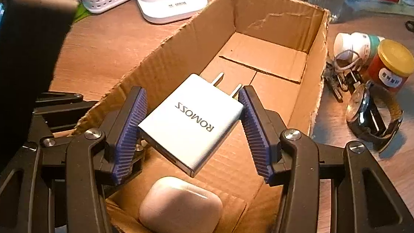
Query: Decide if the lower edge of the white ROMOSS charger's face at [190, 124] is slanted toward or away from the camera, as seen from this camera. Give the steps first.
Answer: Normal (right, down, forward): (0.06, -0.41, -0.91)
Result: Toward the camera.
